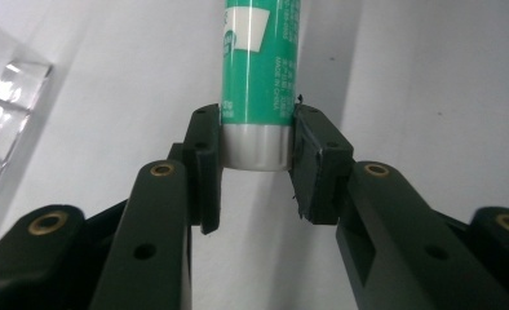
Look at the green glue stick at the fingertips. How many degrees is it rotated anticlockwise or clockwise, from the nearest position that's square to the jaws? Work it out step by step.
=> Ends: upper (x=265, y=0); lower (x=252, y=170)
Axis, lower to upper (right, down, forward): x=0.07, y=-0.99, z=-0.11
Fingers: x=-0.06, y=-0.30, z=0.95
Result: 4° clockwise
